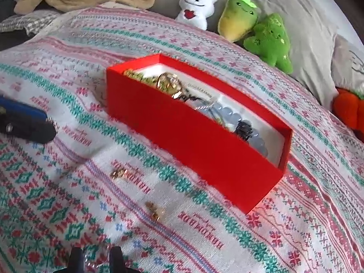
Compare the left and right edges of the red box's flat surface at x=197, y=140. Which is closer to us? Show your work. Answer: Normal (right, down, forward): (-0.52, 0.41, -0.75)
Result: The right edge
